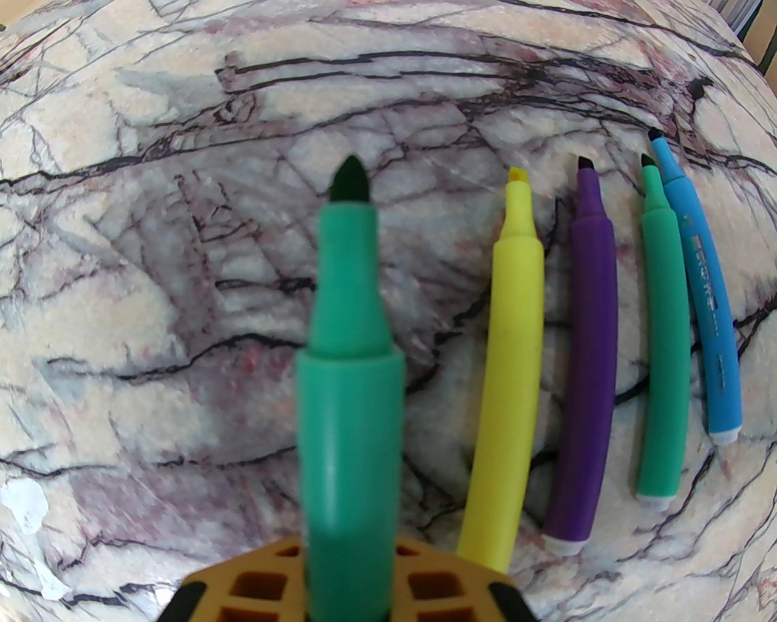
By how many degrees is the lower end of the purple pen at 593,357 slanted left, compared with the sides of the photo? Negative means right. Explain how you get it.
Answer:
Ends: lower 559,554; upper 584,156
Result: 4
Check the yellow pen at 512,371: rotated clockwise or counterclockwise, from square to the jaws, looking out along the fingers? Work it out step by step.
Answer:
Ends: upper 514,167; lower 480,570
Axis, lower to upper (right, down, forward): x=0.11, y=-0.97, z=0.20
Fingers: x=-0.08, y=-0.45, z=0.89
Result: clockwise
